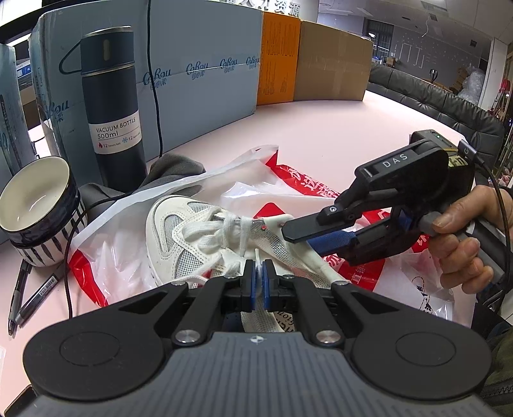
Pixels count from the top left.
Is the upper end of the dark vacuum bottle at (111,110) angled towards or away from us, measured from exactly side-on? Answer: towards
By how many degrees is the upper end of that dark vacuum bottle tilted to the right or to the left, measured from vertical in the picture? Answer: left by 7°
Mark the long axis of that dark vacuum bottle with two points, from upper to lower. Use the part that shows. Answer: (106,28) and (127,192)
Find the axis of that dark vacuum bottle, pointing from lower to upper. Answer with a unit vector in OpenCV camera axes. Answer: [0.08, -0.78, -0.62]
